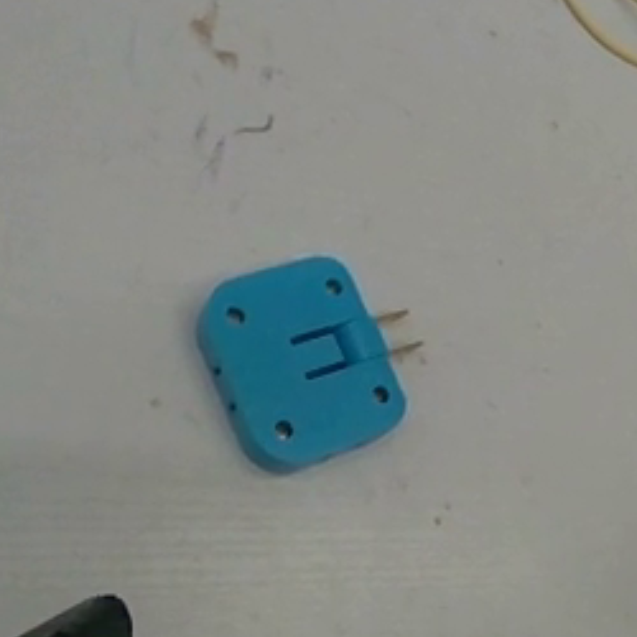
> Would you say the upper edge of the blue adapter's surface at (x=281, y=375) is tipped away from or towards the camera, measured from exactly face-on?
Away
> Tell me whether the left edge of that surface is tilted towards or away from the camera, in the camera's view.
Towards
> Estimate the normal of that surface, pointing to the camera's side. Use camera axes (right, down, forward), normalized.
(0.28, -0.35, -0.89)
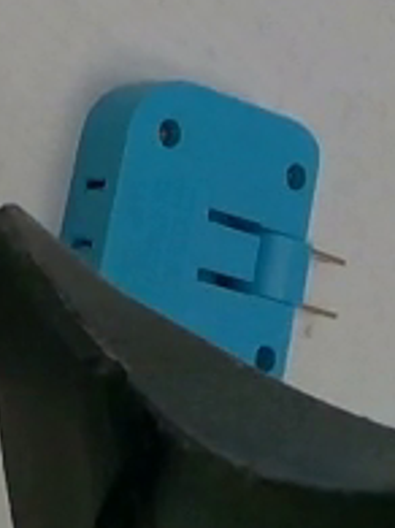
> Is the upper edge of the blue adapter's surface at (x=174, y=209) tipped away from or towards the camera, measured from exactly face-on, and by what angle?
Towards by 2°
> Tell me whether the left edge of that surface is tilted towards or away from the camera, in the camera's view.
Towards
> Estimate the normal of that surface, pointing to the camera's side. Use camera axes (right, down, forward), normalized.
(0.65, 0.07, -0.76)
